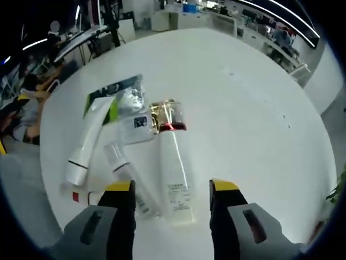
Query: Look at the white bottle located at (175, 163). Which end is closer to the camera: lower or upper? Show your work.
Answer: Ends: upper (171, 101); lower (178, 225)
Axis, lower to upper (right, down, forward): [-0.06, -0.87, 0.48]
Result: the lower end
